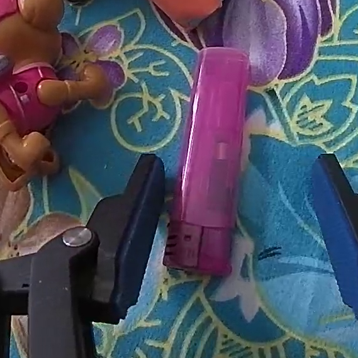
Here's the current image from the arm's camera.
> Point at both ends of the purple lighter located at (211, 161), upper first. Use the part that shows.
(226, 47) and (196, 274)
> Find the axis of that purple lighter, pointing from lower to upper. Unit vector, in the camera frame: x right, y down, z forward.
(0.16, -0.94, 0.29)
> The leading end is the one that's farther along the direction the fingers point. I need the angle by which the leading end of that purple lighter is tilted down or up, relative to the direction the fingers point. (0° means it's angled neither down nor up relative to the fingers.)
40° up
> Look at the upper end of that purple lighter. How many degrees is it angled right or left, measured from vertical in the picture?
8° right
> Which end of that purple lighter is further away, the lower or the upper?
upper
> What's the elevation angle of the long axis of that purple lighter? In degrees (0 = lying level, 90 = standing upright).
4°
